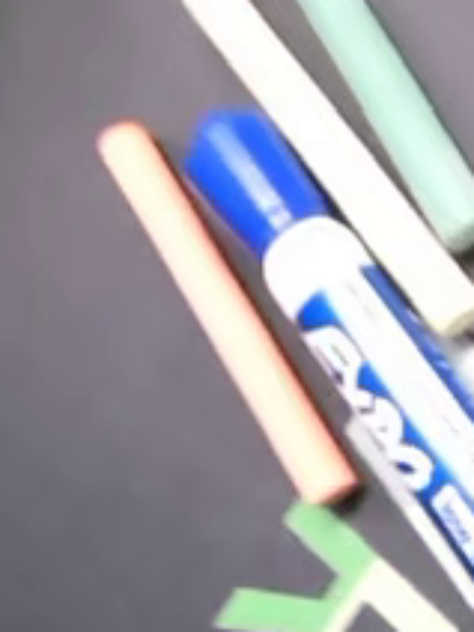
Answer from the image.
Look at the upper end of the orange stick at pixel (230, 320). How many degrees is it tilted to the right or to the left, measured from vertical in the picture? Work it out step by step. Ends: upper (114, 125); lower (337, 500)
Result: 31 degrees left
